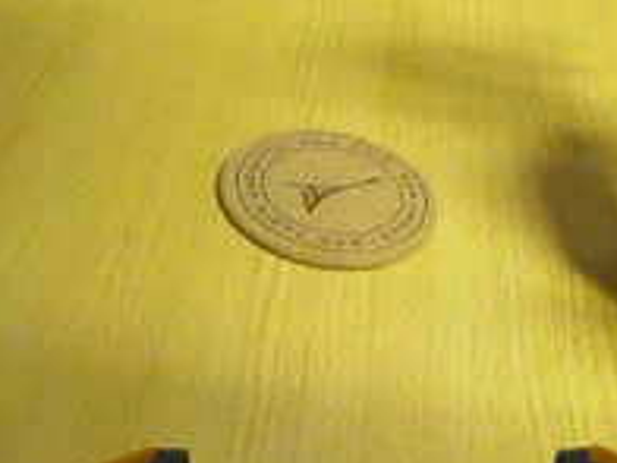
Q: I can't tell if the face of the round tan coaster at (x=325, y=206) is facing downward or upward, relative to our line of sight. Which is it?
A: Upward
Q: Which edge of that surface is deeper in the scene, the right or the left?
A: The right edge
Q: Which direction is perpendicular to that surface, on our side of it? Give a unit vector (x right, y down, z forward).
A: (0.17, -0.72, -0.68)
